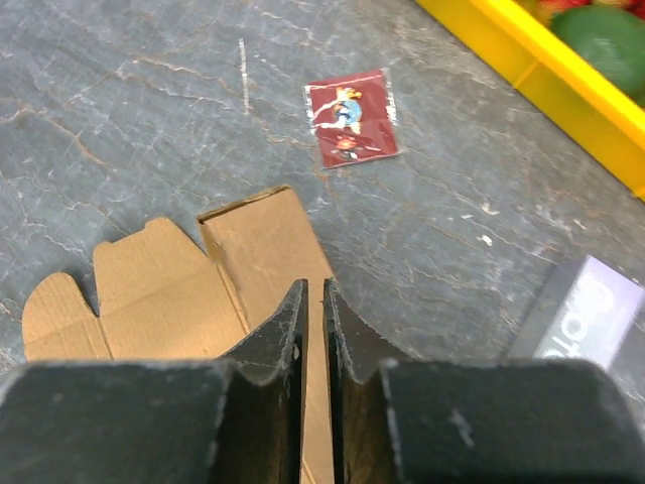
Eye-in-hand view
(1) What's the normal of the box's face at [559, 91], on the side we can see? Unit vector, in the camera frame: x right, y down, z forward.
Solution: (-0.71, 0.70, 0.05)
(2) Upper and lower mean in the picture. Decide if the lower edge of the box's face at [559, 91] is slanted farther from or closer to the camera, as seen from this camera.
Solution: farther from the camera
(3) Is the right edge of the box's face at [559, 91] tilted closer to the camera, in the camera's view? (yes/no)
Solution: yes
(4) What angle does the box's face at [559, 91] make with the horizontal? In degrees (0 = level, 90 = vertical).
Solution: 78°
